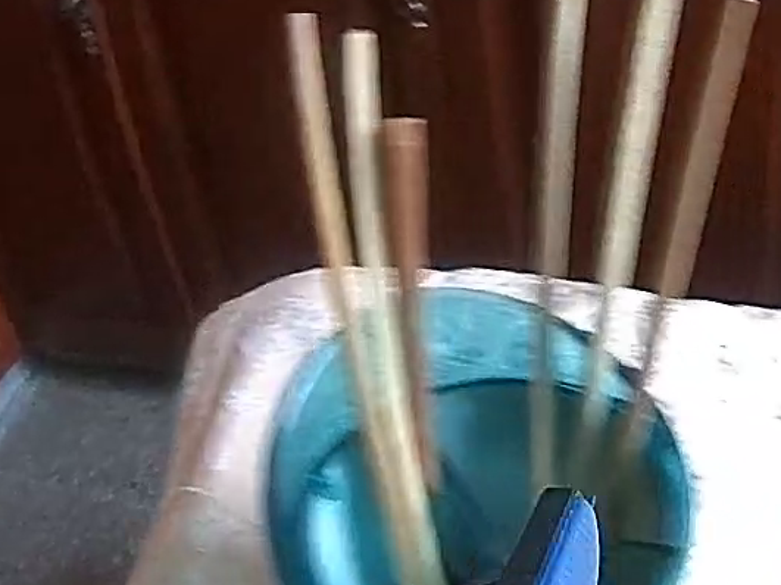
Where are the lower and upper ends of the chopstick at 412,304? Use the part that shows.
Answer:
431,489 and 404,118
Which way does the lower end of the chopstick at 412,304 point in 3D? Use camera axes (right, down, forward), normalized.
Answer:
[0.08, 0.97, 0.22]
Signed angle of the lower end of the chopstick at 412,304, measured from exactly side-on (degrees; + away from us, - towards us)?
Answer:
14
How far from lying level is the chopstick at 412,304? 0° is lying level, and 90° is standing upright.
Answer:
66 degrees.
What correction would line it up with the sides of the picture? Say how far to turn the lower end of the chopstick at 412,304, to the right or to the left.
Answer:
Turn it 4 degrees left.
